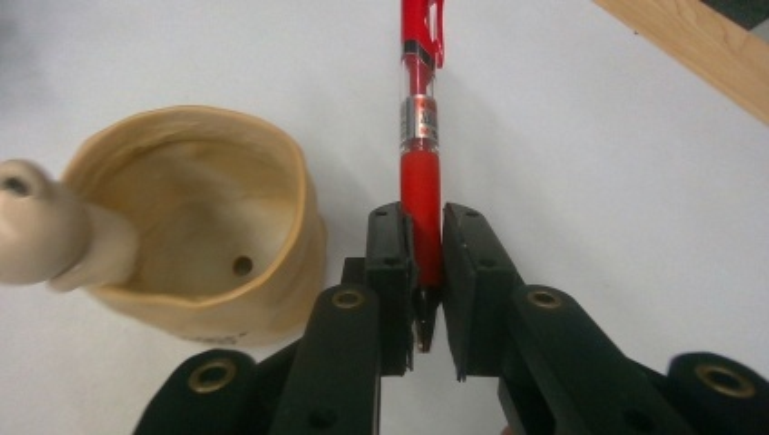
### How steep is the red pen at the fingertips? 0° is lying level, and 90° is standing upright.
14°

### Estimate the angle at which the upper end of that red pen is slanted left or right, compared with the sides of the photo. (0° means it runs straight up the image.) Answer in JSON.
{"direction": "left", "degrees": 3}

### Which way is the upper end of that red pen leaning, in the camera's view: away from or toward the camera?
away

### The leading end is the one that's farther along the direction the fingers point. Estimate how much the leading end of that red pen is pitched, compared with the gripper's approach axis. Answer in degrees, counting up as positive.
61

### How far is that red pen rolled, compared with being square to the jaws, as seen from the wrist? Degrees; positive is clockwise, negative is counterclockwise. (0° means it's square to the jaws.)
-2

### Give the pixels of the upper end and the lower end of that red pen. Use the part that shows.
column 413, row 0 and column 431, row 350

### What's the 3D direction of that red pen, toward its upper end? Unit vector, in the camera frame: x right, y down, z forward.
x=-0.03, y=-0.98, z=0.19

